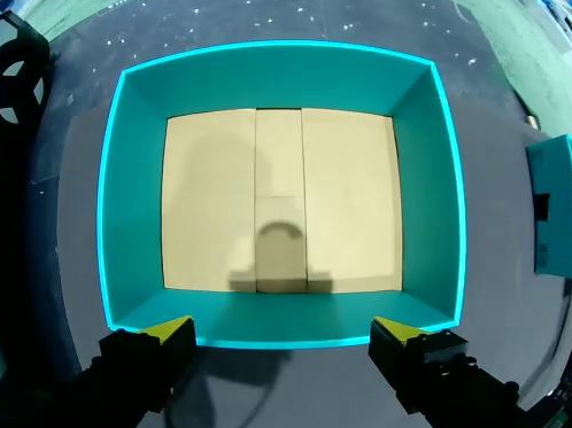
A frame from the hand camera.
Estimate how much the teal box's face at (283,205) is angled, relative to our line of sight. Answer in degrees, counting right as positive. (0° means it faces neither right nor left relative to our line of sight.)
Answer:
0
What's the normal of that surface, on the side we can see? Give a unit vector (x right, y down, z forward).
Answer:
x=0.00, y=-0.06, z=-1.00
